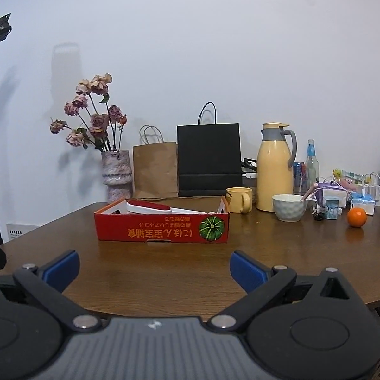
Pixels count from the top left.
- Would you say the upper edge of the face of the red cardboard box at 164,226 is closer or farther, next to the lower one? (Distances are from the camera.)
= Closer
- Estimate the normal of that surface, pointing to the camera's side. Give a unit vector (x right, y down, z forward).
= (-0.06, 0.22, -0.97)
